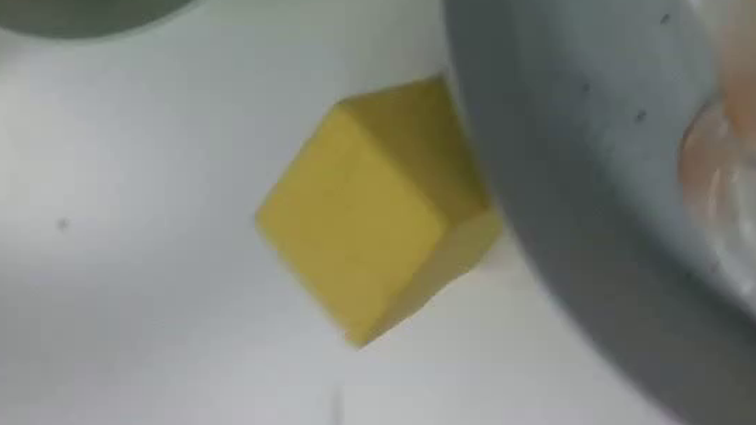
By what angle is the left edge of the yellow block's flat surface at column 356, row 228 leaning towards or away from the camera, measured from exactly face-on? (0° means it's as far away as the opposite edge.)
36° away

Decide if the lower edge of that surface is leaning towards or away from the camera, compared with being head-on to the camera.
away

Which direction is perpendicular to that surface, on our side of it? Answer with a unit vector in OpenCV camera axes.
(-0.56, 0.21, -0.80)

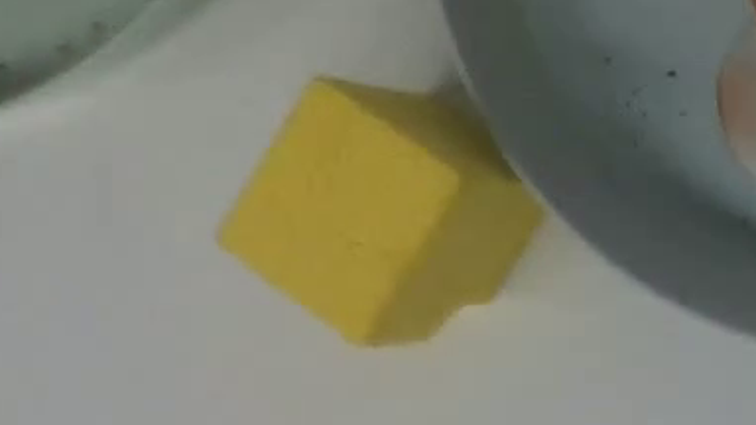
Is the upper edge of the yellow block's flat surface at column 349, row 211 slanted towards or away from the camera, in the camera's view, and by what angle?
3° away

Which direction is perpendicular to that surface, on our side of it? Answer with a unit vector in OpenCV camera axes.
(-0.52, -0.04, -0.85)

